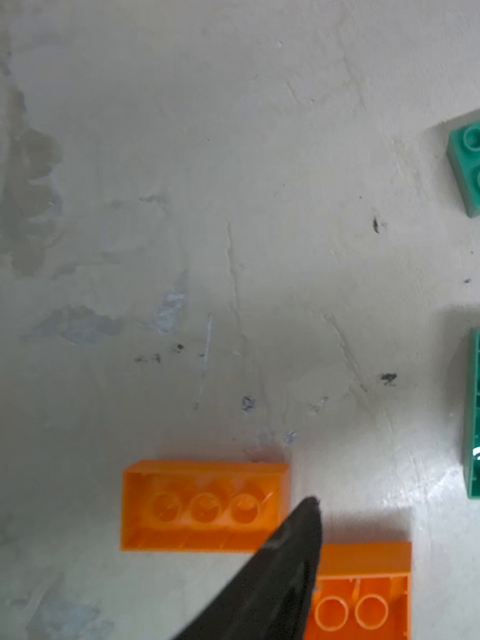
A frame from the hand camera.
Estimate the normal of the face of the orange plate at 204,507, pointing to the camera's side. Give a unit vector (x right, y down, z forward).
(-0.41, 0.09, -0.91)

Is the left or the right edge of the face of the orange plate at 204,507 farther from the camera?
The left edge

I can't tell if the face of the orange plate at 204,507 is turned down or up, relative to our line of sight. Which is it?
Down

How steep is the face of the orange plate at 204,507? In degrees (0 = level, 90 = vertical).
3 deg

